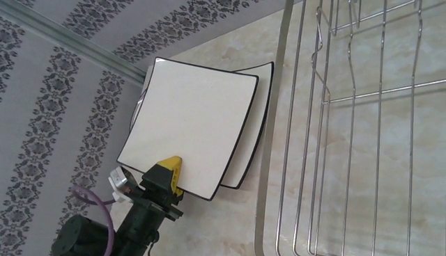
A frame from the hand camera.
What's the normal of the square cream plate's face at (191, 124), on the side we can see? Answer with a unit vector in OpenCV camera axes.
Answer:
[-0.40, -0.30, -0.87]
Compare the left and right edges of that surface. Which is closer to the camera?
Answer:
right
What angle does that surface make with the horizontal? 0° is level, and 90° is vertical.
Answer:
21 degrees
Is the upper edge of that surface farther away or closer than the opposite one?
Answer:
farther away
